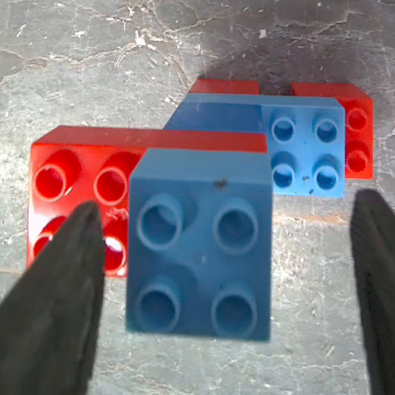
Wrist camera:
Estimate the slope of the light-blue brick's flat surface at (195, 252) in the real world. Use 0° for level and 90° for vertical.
5 degrees.
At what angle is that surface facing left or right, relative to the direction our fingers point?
4 degrees left.
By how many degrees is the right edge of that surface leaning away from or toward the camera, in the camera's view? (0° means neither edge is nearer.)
7 degrees toward the camera.
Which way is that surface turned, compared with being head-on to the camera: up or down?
Down.
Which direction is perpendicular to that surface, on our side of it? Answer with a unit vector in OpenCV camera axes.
[-0.12, 0.27, -0.95]
